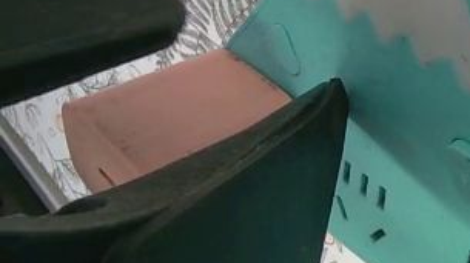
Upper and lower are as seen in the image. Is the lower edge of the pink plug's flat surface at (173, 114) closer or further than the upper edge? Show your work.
Normal (right, down, forward): [-0.01, -0.73, -0.68]
Result: closer
